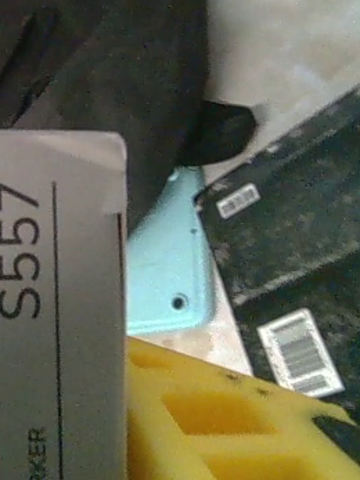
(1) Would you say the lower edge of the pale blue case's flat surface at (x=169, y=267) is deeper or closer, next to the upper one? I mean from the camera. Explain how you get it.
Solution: Normal (right, down, forward): x=-0.49, y=-0.27, z=-0.83
Result: Closer
